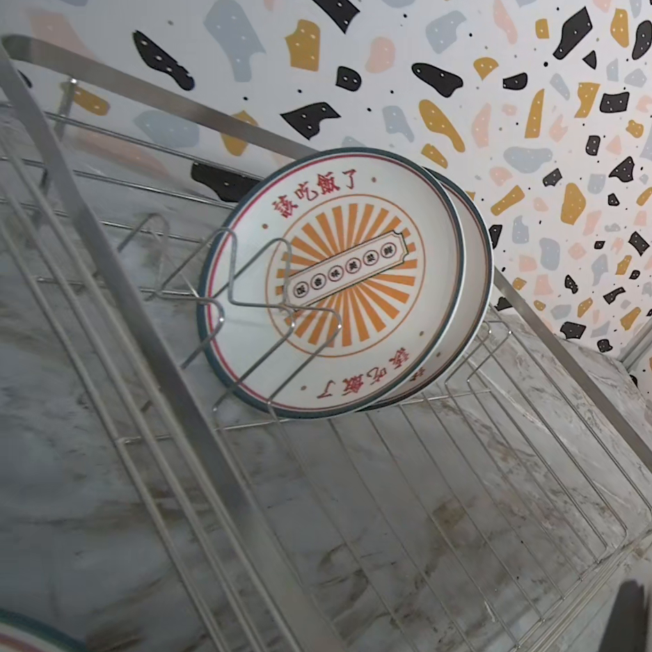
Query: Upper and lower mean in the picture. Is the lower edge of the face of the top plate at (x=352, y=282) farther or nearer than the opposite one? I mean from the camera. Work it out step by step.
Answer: Normal (right, down, forward): x=-0.58, y=-0.29, z=-0.76
Result: nearer
